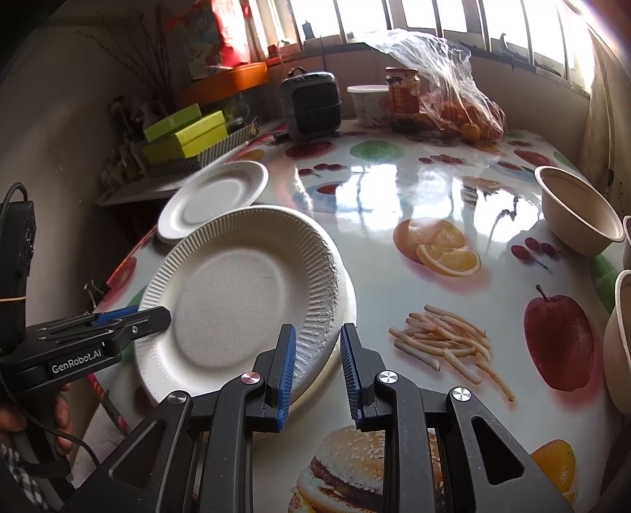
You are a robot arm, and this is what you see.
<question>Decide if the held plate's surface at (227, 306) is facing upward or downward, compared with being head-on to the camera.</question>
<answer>up</answer>
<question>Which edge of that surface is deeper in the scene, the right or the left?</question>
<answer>the left edge</answer>
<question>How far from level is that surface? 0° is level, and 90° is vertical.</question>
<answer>10°</answer>
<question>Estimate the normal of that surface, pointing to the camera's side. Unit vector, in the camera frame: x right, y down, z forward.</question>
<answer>(-0.24, -0.58, -0.78)</answer>
